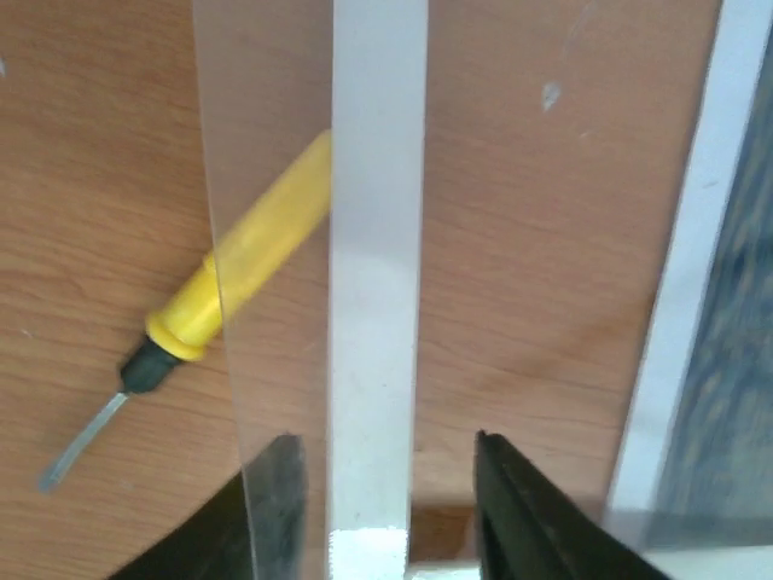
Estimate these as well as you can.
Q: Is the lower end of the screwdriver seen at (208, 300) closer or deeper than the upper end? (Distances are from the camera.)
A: Deeper
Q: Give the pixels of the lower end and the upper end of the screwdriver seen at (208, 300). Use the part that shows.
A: (38, 489) and (346, 148)
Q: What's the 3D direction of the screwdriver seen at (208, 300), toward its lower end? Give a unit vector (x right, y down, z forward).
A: (-0.70, 0.65, 0.29)
